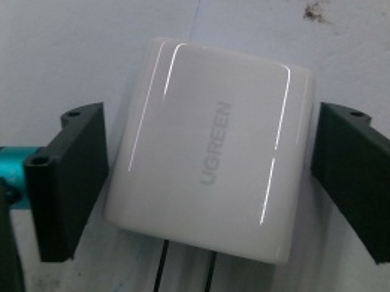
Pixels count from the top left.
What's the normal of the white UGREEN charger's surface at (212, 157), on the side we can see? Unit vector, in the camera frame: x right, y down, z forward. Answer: (0.03, -0.08, -1.00)
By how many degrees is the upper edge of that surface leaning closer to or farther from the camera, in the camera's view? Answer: 2° farther
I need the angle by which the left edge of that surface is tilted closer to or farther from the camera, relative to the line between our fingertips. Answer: 0°
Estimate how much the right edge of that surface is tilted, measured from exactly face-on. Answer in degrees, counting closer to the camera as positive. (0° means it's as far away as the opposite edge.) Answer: -5
